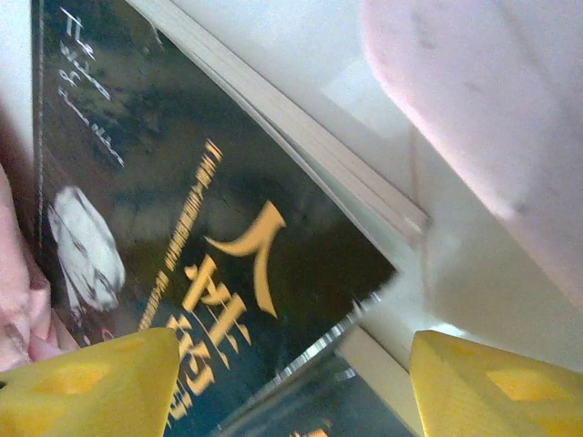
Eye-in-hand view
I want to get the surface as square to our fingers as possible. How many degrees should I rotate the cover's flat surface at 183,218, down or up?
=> turn it down by 3°
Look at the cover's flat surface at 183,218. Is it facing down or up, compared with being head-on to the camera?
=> down
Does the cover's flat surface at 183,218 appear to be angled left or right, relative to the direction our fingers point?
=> left
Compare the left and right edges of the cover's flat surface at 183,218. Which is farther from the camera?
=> left
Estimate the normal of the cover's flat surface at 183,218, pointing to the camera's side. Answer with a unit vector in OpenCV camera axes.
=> [-0.57, 0.33, -0.75]
